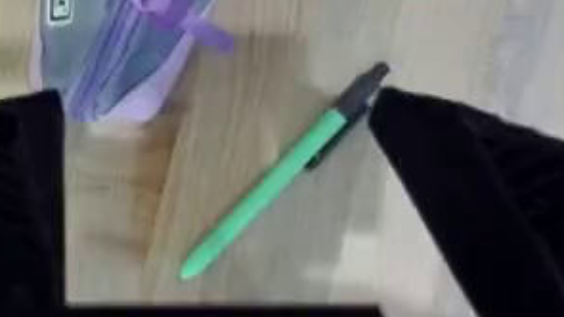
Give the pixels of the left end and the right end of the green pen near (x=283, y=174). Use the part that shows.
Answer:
(x=180, y=276) and (x=389, y=67)
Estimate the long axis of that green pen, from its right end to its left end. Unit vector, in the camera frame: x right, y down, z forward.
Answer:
(-0.69, 0.72, -0.06)
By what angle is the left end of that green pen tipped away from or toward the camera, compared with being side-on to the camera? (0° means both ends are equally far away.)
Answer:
Toward by 3°.
